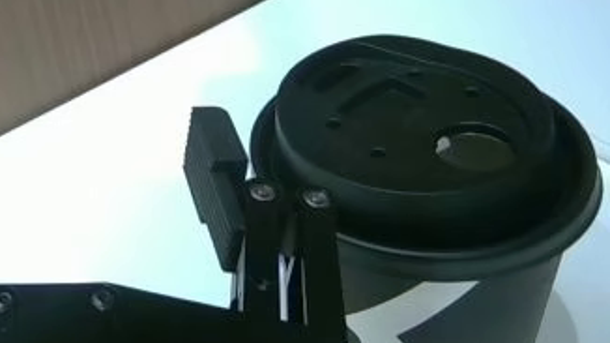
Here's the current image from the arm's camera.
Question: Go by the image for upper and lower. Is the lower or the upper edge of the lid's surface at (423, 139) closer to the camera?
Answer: Lower

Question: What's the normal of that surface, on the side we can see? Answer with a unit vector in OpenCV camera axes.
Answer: [-0.04, -0.73, -0.68]

